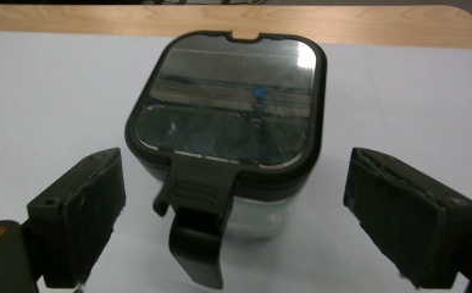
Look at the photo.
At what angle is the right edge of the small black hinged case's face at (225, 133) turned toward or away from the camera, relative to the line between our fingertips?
Toward by 8°
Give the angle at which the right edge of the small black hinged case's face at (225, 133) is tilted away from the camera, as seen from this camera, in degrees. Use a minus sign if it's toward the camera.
-6
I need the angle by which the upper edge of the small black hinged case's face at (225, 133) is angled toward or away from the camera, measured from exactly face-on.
Away by 35°
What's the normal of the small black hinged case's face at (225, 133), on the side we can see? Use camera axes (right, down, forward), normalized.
[-0.06, -0.53, -0.85]
